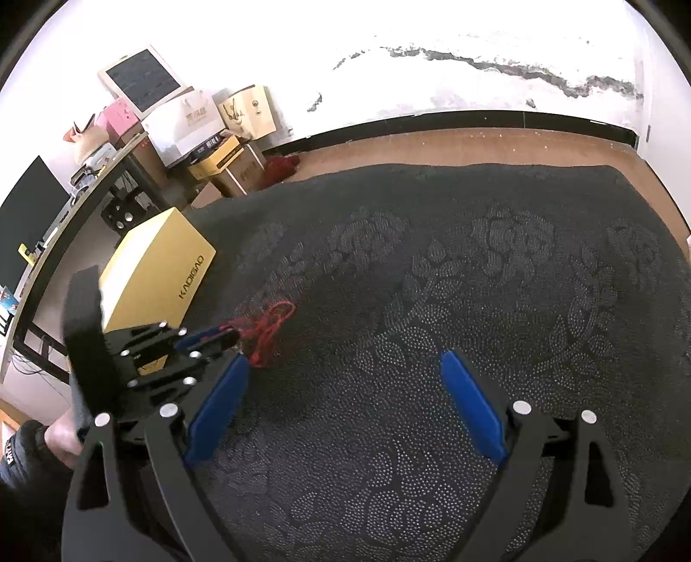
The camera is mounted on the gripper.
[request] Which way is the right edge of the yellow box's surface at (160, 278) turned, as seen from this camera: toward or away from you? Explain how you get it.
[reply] Normal (right, down, forward): x=0.90, y=-0.01, z=-0.43
Result: away
